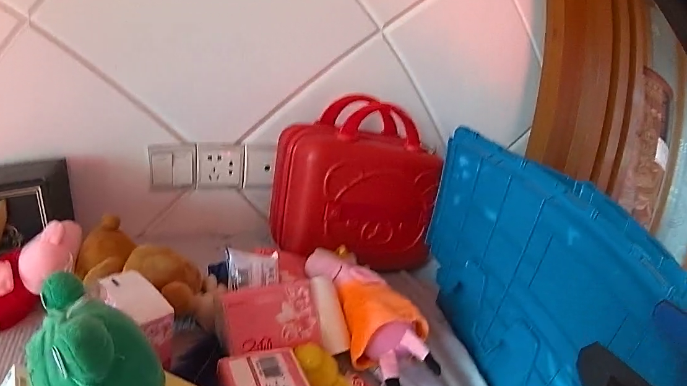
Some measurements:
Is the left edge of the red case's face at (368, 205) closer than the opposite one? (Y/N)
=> Y
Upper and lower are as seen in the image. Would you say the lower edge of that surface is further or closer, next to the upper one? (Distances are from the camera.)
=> further
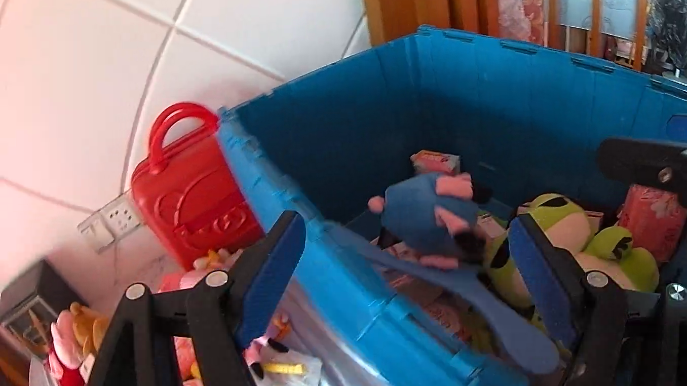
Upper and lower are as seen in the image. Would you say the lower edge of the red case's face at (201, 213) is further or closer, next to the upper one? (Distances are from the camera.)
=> further
